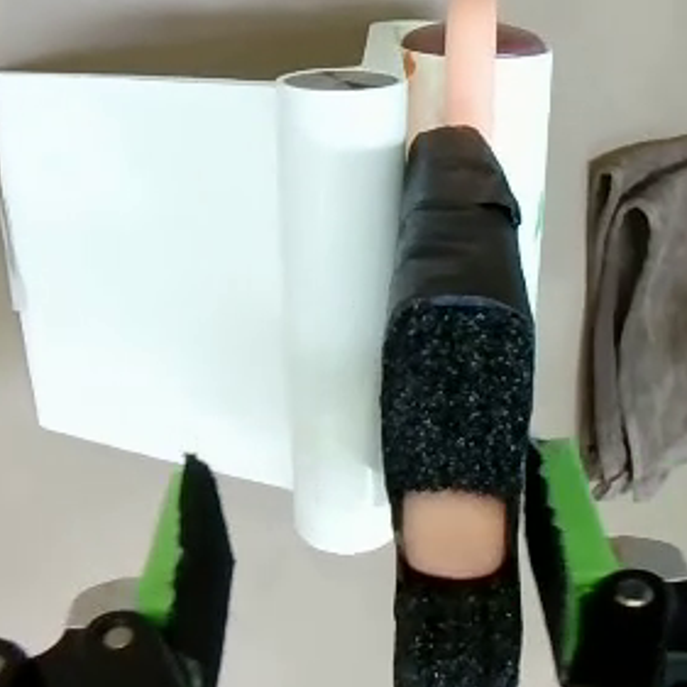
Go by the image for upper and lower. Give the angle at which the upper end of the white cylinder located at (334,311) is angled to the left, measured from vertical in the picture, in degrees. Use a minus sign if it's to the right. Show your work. Ends: upper (338,69); lower (332,553)
Result: -1
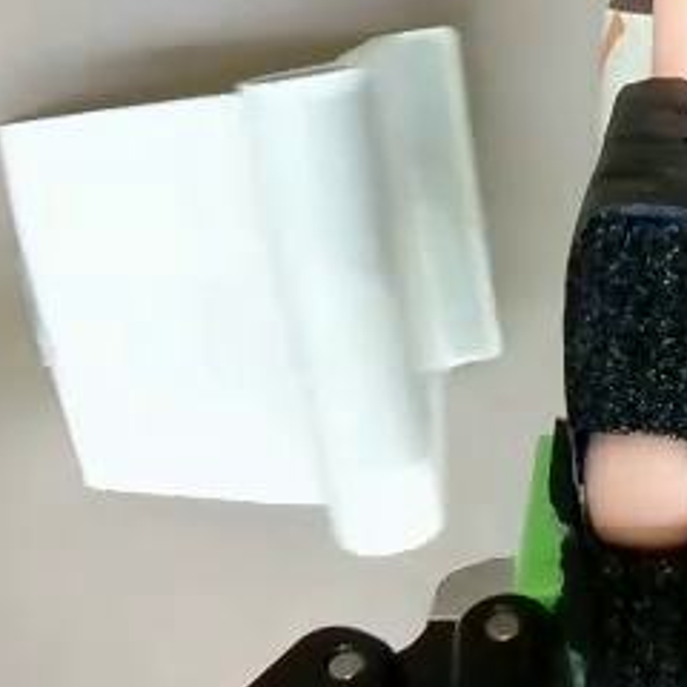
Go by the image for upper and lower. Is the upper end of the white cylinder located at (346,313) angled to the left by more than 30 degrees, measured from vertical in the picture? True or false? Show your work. Ends: upper (294,74); lower (408,549)
Result: False.
